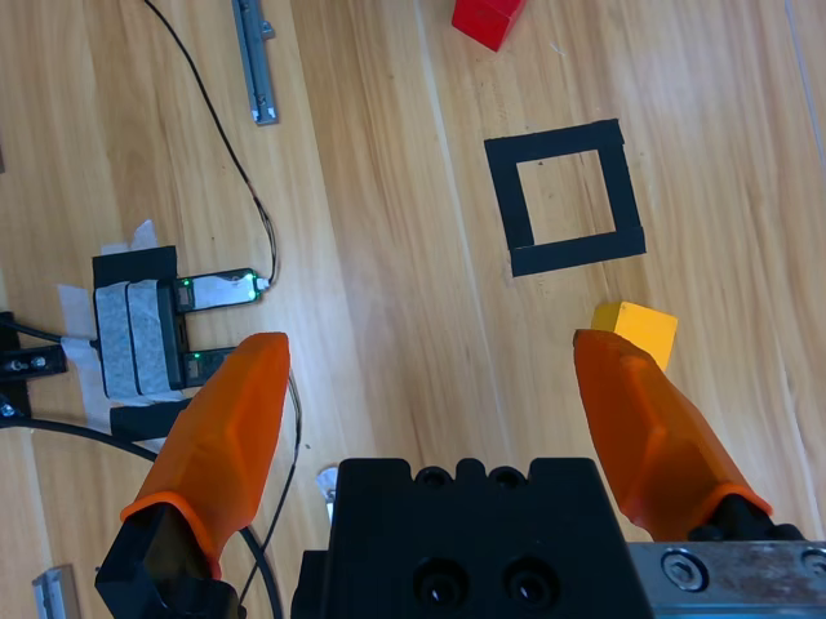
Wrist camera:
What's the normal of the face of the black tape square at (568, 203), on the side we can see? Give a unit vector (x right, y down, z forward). x=0.07, y=-0.06, z=-1.00
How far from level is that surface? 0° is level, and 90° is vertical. 0 degrees
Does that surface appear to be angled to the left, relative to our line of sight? no
